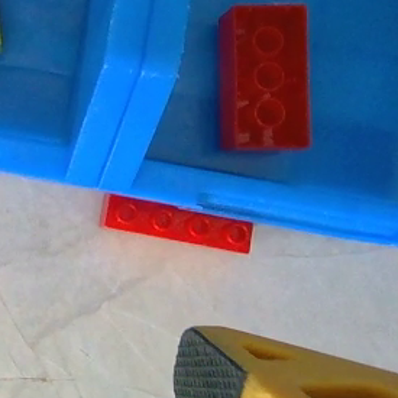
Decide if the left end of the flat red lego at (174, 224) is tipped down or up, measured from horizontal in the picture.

Up

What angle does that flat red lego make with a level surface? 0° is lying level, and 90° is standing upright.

1°

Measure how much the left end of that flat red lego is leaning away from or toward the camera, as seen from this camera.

15° toward

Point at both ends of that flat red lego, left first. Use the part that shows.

(102, 210) and (251, 239)

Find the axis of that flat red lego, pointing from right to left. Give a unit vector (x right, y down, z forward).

(-0.94, -0.18, -0.29)

